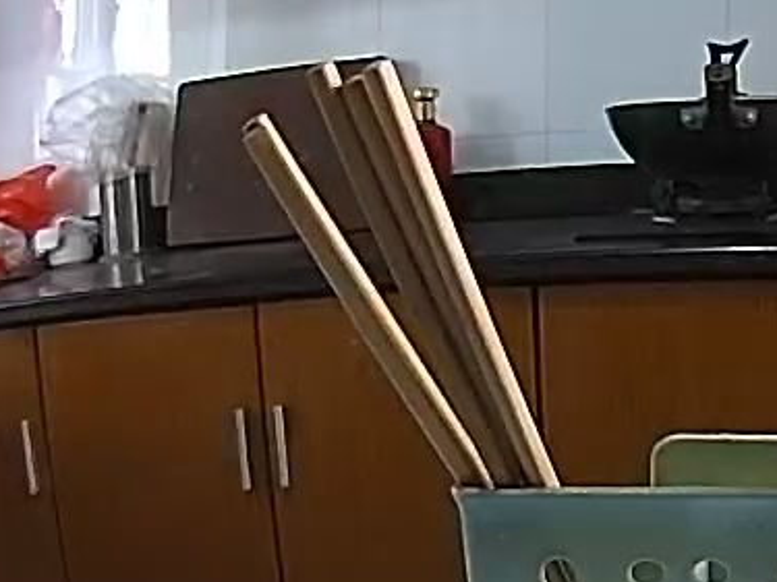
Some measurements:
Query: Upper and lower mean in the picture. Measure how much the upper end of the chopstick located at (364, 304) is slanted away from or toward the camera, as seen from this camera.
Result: 12 degrees toward
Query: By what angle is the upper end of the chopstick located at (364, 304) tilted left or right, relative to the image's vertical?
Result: 32 degrees left
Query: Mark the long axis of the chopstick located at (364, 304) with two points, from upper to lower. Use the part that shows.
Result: (252, 119) and (482, 488)
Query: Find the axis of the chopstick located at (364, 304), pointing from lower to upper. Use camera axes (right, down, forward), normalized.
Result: (-0.53, -0.83, -0.20)
